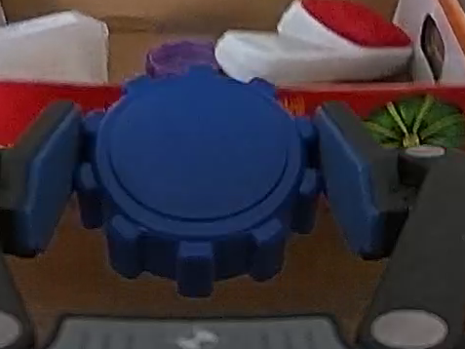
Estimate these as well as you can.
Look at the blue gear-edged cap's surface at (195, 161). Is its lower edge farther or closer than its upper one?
Closer.
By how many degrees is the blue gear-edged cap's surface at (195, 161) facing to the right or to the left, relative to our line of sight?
Right by 2°.
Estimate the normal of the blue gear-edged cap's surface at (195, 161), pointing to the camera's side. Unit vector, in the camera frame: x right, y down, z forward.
x=0.07, y=-0.58, z=-0.81
